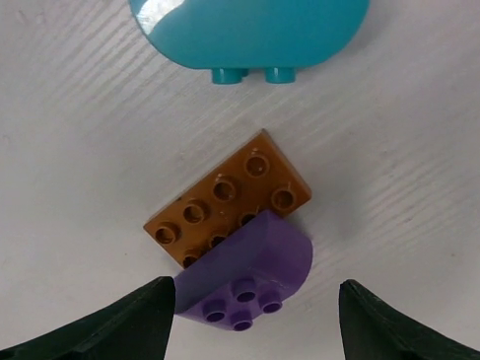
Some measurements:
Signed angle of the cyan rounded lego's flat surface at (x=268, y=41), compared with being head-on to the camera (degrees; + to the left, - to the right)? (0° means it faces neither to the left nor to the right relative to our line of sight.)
2

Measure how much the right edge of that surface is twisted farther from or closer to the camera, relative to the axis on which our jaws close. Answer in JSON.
{"direction": "closer", "degrees": 2}

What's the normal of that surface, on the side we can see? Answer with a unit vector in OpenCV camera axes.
(-0.10, 0.44, -0.89)

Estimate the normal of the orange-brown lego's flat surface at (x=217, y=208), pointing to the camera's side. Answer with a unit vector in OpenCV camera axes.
(-0.15, 0.26, -0.95)

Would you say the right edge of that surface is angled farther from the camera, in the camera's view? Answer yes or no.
no

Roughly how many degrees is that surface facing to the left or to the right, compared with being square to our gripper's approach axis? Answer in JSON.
{"direction": "left", "degrees": 5}

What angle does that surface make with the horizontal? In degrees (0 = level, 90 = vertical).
5°

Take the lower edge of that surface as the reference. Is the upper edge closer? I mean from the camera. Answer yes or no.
yes

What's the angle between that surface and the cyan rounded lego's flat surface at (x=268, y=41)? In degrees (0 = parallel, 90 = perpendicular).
12°

